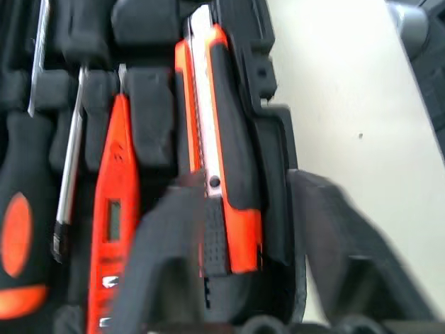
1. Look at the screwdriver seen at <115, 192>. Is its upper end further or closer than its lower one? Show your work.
Ends: upper <127, 65>; lower <103, 332>
Axis, lower to upper (right, down, forward): (-0.03, -0.95, 0.32)
Result: further
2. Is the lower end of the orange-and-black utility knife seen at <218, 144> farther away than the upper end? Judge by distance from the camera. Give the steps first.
Ends: lower <245, 272>; upper <190, 7>
Axis, upper to lower (right, down, forward): (0.19, 0.91, -0.36)
Result: no
